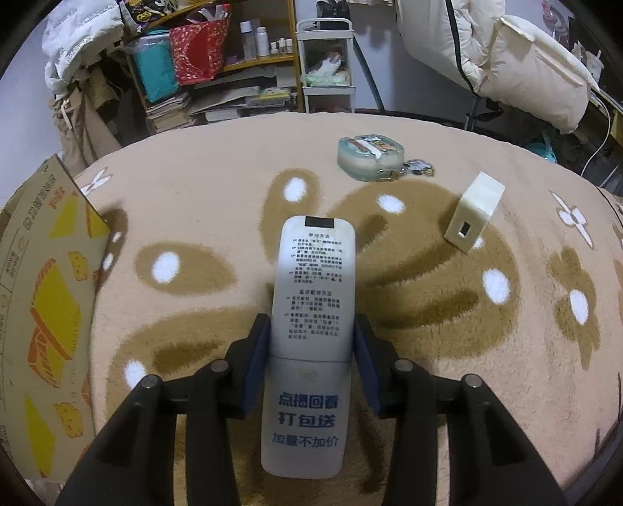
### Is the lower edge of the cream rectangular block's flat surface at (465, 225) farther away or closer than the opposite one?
Farther away.

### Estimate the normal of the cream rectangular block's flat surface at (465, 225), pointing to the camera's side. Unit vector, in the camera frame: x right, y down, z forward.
(-0.74, 0.59, -0.32)

